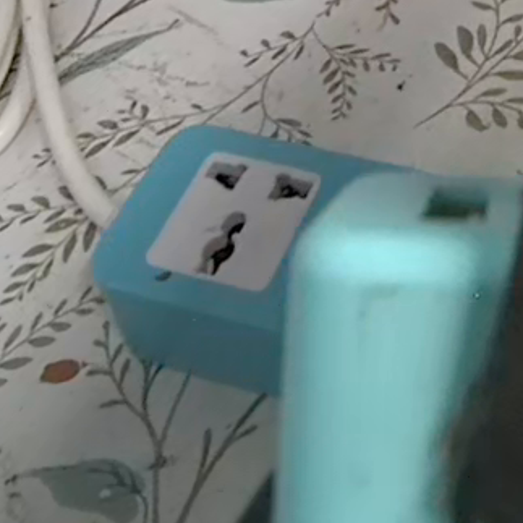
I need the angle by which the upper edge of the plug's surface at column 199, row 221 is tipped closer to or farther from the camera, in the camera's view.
farther from the camera by 39 deg
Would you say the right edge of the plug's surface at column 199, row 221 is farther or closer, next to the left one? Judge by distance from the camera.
closer
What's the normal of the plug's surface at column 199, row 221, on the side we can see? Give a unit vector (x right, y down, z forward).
[-0.25, -0.58, -0.77]
